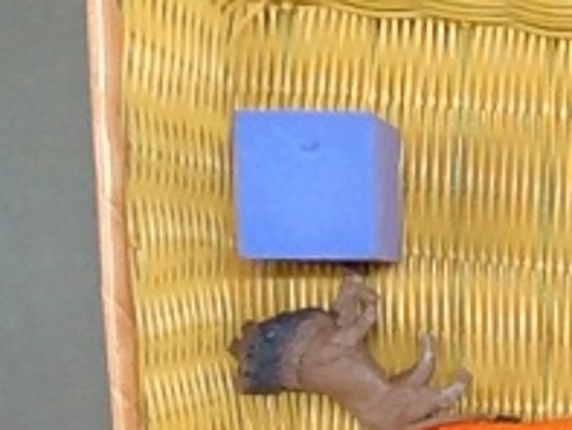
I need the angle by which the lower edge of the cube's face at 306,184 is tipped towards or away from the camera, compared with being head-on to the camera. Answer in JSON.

{"direction": "towards", "degrees": 6}

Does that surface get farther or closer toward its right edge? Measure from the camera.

Closer.

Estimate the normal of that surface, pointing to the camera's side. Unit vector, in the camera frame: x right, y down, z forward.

[-0.27, -0.07, -0.96]

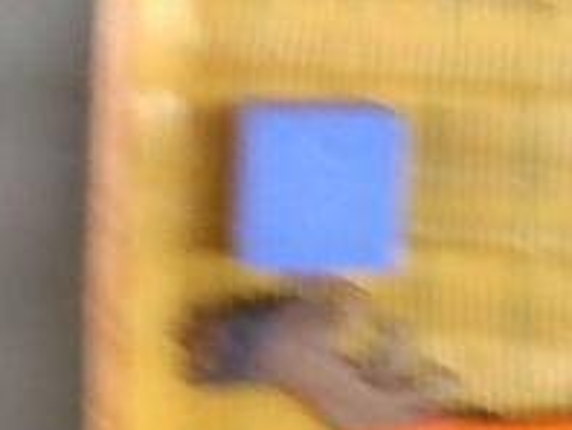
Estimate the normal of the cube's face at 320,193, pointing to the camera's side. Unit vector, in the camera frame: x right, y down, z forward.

[0.15, 0.16, -0.98]

